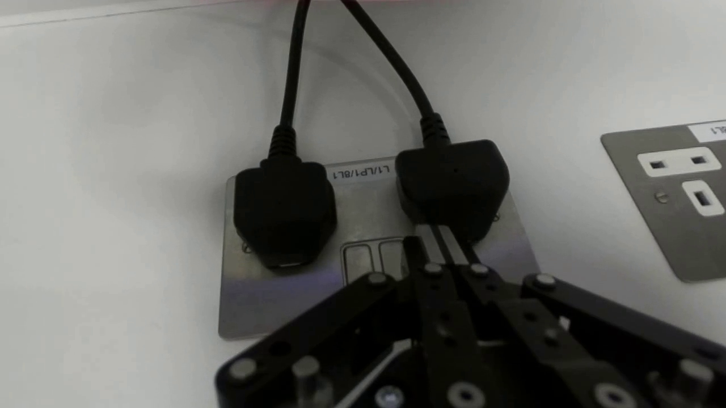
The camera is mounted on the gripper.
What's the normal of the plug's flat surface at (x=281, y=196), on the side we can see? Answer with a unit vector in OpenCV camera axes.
(0.00, -0.53, -0.85)
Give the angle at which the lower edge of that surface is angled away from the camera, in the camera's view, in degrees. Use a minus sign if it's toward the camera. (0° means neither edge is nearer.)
-33
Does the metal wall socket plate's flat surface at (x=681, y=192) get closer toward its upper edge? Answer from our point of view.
no
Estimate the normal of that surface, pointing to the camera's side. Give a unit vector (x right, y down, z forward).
(-0.03, -0.50, -0.87)
